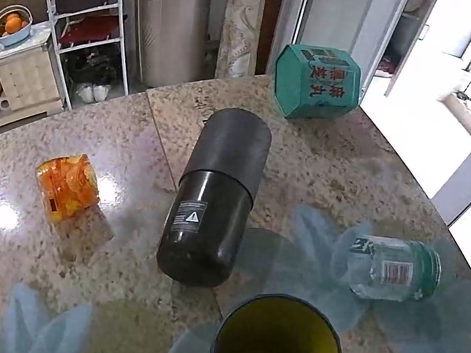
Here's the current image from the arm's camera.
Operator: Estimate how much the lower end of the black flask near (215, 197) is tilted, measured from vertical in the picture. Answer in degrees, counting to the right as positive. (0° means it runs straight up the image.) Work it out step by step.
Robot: Ends: lower (190, 286); upper (244, 108)
Result: -17
